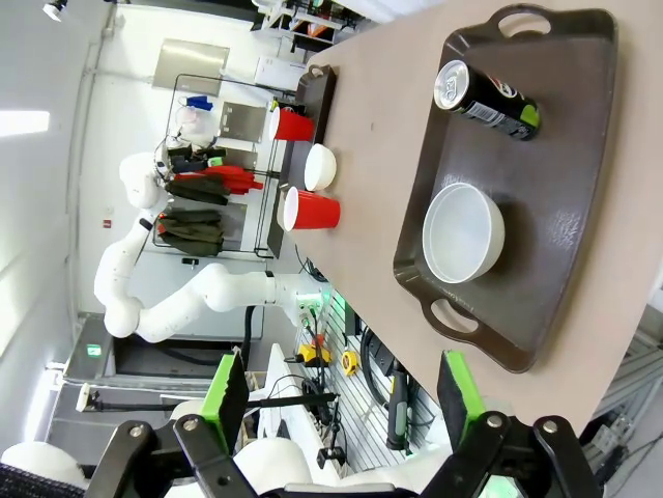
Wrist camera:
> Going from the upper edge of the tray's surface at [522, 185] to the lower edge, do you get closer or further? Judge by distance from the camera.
closer
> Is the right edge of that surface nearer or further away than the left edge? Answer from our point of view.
nearer
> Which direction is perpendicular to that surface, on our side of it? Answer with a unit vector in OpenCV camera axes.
[-0.91, -0.08, -0.41]
